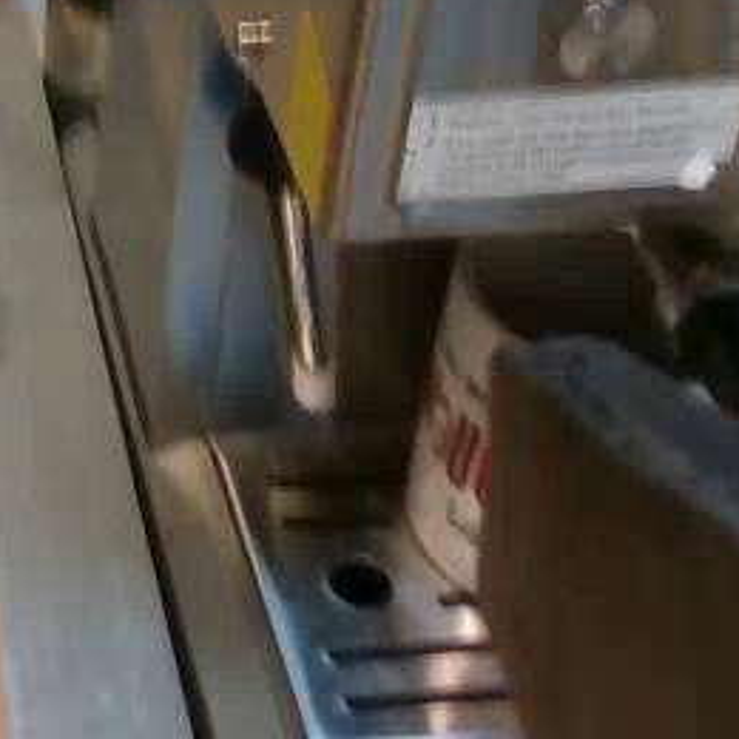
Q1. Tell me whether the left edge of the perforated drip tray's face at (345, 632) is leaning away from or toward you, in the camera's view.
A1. toward me

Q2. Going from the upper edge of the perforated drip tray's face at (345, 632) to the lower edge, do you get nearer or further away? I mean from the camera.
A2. nearer

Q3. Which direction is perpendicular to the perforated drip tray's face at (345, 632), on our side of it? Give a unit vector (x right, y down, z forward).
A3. (0.15, -0.72, -0.68)

